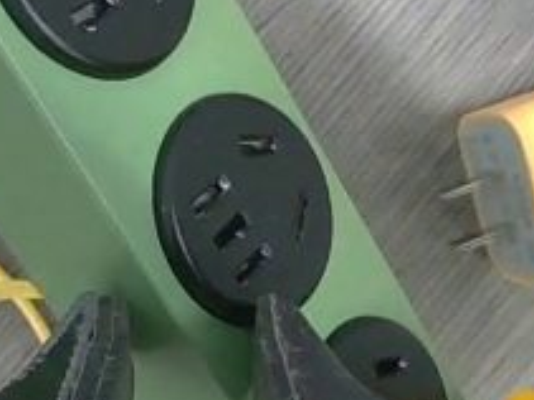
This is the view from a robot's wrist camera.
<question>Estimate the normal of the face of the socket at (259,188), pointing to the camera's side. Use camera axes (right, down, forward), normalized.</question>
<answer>(0.65, -0.15, -0.75)</answer>
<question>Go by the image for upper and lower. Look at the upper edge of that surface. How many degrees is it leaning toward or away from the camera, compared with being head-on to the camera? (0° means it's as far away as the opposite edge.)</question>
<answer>12° away</answer>
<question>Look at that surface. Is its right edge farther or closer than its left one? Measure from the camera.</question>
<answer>farther</answer>
